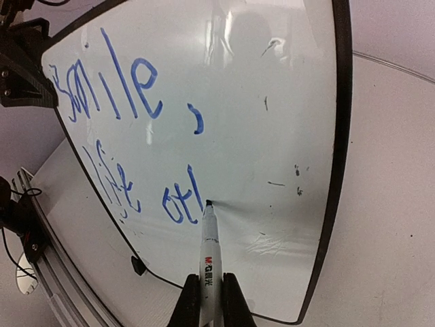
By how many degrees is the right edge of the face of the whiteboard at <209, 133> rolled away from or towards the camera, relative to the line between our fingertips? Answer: 26° towards
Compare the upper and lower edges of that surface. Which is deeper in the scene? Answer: lower
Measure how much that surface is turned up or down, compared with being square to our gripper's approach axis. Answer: 12° down
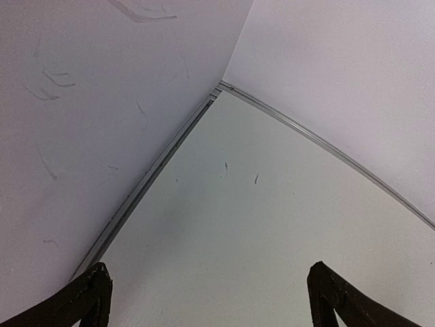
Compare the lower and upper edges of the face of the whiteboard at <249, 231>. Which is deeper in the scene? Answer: upper
